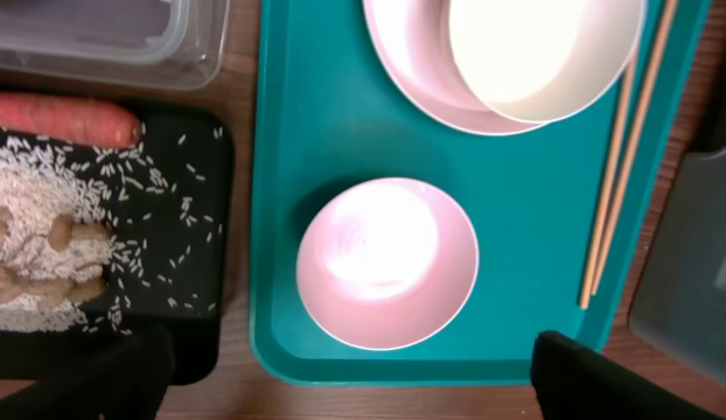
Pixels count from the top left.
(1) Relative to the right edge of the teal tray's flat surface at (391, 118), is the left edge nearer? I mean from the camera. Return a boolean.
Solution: True
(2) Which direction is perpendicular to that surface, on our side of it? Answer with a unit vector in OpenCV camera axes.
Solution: (0.16, 0.25, -0.96)
